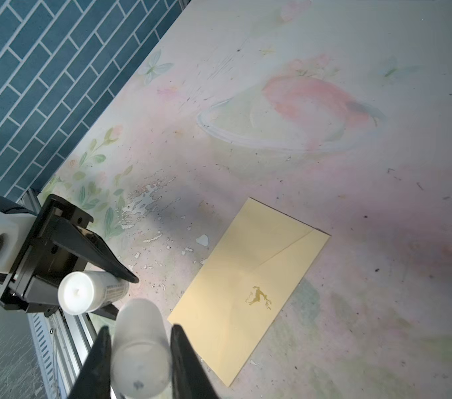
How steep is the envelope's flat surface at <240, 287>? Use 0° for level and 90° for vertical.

0 deg

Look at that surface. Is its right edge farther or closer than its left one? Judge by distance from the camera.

closer

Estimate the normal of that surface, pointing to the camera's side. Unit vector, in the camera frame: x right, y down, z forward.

[-0.20, -0.41, -0.89]

